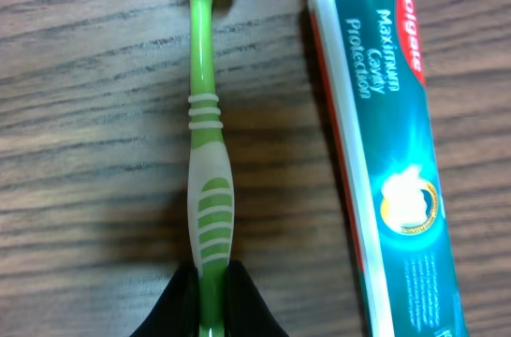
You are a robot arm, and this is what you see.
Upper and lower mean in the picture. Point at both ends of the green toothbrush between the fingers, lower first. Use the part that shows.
<215, 336> and <199, 0>

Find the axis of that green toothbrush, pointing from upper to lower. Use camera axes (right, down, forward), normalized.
(0.04, 1.00, 0.03)

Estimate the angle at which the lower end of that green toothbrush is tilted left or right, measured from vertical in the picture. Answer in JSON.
{"direction": "right", "degrees": 3}

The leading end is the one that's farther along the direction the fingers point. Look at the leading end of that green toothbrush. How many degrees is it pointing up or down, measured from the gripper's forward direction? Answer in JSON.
{"direction": "up", "degrees": 66}

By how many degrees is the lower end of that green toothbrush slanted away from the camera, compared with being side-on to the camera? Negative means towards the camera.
1

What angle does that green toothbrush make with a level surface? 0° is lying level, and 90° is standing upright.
12°

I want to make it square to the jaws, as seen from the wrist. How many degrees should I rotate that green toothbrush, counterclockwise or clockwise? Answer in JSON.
{"turn": "clockwise", "degrees": 3}

